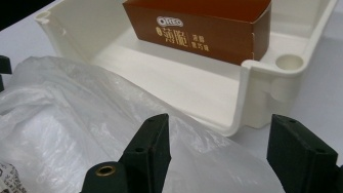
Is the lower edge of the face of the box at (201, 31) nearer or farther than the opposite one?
Farther
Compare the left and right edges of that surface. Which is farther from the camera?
The left edge
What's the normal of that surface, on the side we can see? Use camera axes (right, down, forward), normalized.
[-0.60, 0.67, -0.44]
